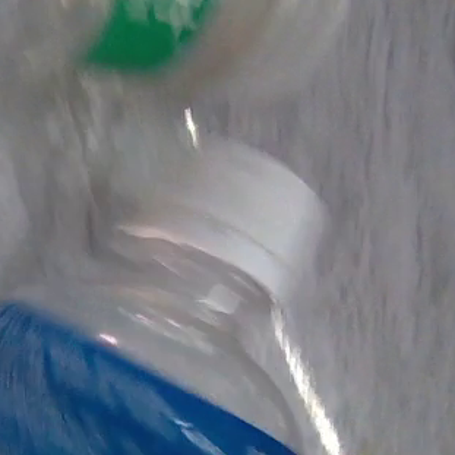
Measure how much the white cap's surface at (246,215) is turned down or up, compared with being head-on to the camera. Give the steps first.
Normal (right, down, forward): x=0.54, y=0.03, z=-0.84
Result: 1° down
